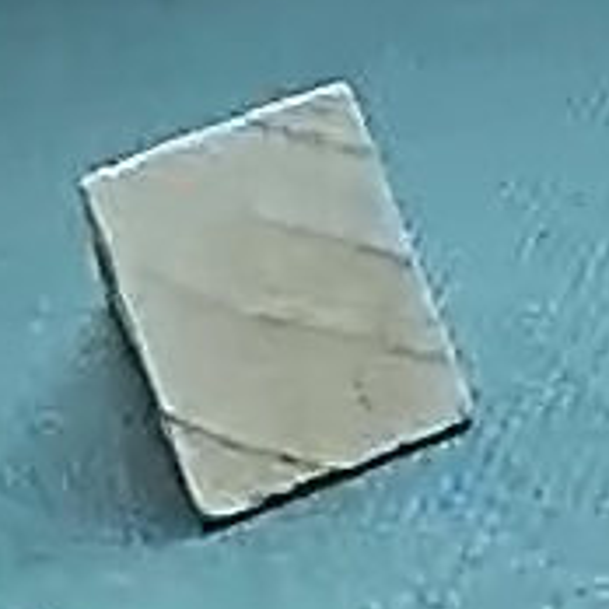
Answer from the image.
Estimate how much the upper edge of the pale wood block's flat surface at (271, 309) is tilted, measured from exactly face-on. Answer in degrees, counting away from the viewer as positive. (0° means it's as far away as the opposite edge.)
17
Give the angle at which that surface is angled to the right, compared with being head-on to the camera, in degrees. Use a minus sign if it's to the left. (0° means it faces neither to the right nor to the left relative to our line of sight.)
1
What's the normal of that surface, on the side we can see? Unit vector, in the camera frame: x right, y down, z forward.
(0.03, -0.29, -0.96)
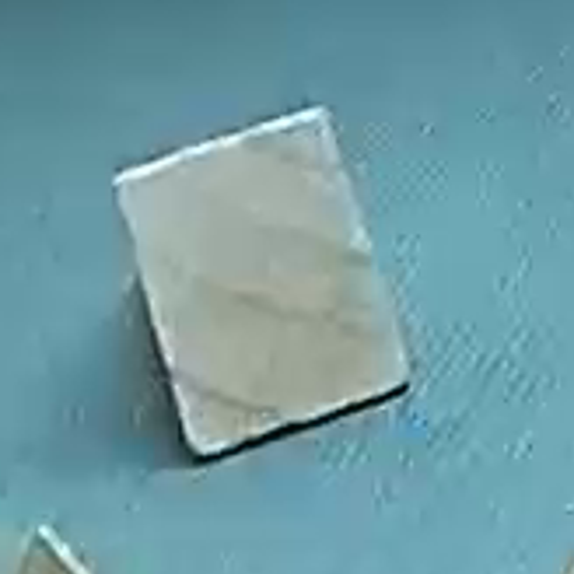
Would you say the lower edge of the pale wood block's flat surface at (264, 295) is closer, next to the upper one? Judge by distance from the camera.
Yes
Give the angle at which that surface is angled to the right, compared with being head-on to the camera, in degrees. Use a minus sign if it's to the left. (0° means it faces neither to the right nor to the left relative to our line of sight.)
-4
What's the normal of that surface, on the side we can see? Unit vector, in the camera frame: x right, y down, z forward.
(-0.05, -0.29, -0.96)
